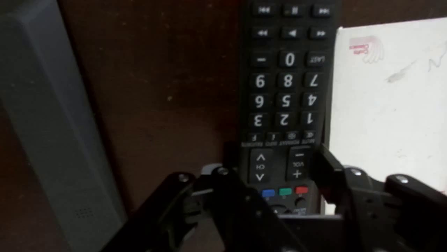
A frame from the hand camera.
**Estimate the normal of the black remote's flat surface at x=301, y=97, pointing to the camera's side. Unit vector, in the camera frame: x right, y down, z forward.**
x=0.12, y=0.35, z=-0.93

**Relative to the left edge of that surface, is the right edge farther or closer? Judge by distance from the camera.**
Farther

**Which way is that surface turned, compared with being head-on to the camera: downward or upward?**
Down

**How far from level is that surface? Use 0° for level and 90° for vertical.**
1°

